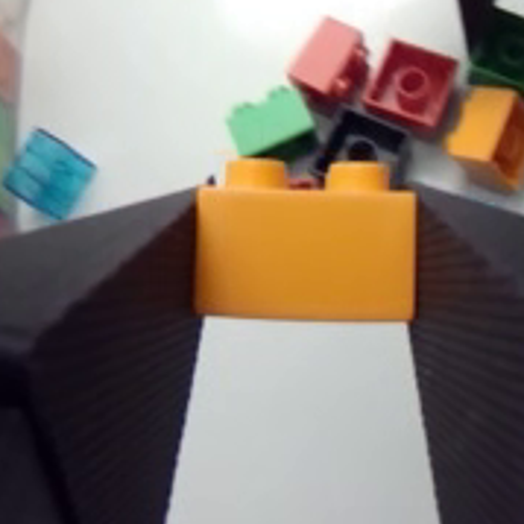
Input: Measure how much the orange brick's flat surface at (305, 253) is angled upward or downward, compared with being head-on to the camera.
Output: downward by 8°
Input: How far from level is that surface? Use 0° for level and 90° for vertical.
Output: 18°
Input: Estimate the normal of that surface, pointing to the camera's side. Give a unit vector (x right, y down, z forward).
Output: [-0.07, 0.16, -0.99]
